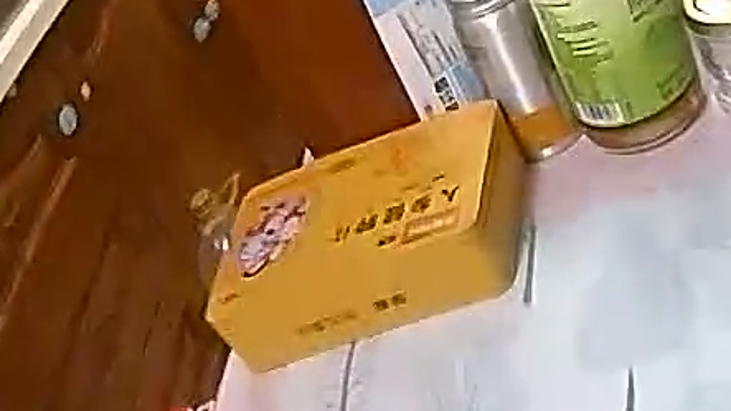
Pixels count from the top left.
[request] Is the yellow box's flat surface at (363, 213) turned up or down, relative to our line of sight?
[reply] up
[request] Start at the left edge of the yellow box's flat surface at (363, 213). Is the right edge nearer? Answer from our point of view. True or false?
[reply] true
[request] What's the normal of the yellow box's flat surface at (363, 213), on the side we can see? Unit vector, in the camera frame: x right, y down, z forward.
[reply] (-0.49, -0.68, -0.54)
